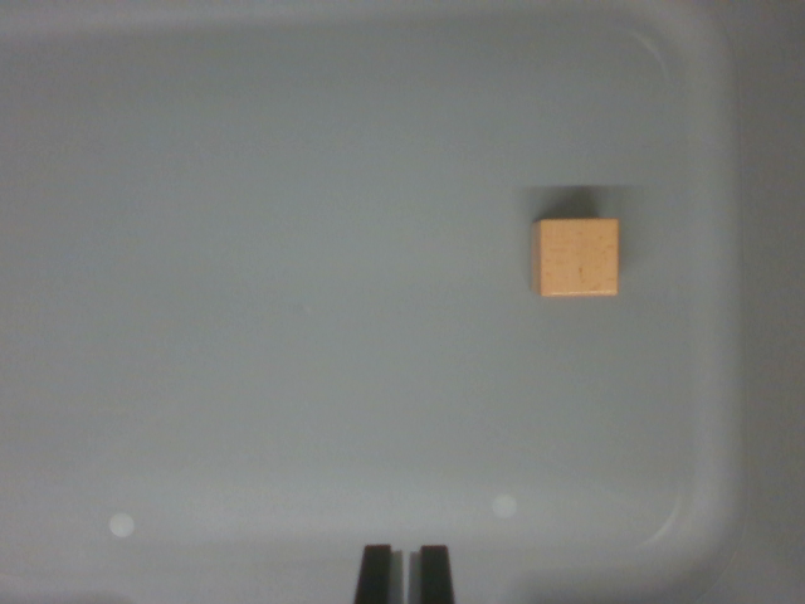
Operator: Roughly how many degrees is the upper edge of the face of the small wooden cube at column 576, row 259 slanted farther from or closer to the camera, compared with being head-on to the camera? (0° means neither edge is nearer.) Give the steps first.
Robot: Normal (right, down, forward): [0.00, 0.05, -1.00]
Result: 0°
